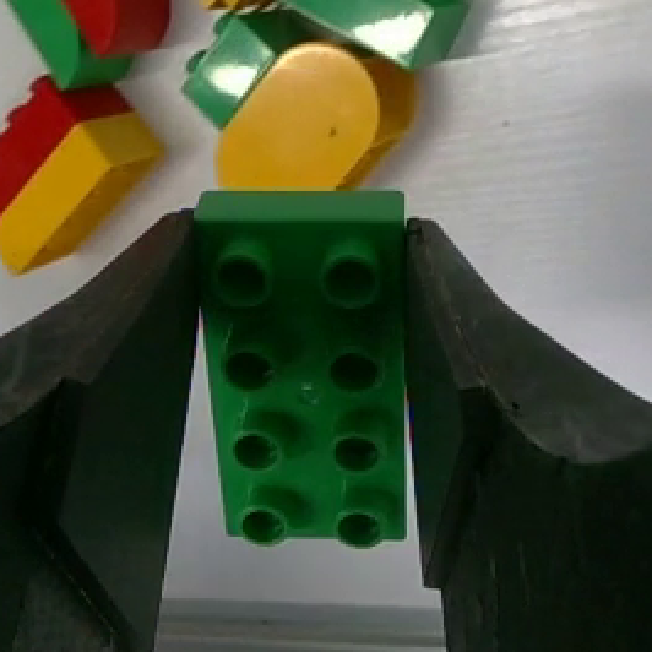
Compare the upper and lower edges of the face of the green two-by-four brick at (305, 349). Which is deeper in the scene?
the lower edge
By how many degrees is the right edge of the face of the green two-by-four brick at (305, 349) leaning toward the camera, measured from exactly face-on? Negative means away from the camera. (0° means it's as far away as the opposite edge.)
7
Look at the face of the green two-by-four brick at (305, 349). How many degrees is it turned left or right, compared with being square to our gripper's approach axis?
left by 4 degrees
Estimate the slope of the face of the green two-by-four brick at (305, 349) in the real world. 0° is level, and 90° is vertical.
24 degrees
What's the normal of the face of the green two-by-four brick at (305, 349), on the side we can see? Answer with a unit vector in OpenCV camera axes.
x=-0.08, y=0.55, z=-0.83
